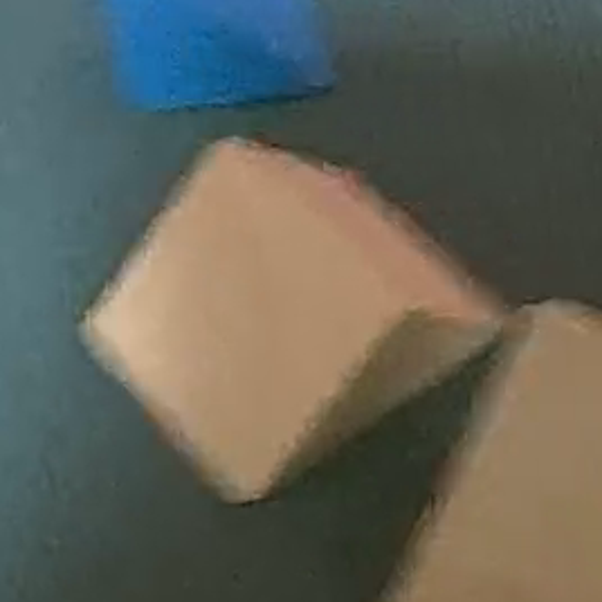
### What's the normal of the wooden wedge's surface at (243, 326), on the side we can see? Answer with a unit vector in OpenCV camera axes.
x=-0.53, y=-0.06, z=-0.85

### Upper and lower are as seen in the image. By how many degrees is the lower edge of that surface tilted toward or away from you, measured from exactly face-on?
3 deg toward me

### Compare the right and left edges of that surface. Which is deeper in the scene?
The left edge

